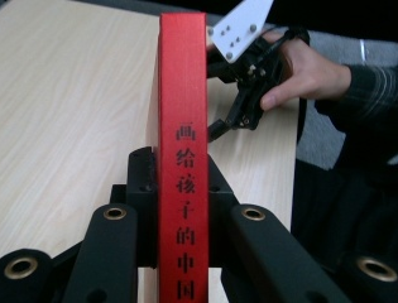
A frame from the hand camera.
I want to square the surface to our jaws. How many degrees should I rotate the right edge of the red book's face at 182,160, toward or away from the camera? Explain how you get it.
Normal (right, down, forward): x=0.23, y=-0.11, z=-0.97
Line between the fingertips: x=0.98, y=0.00, z=0.20
Result: Turn it toward the camera by 2°.
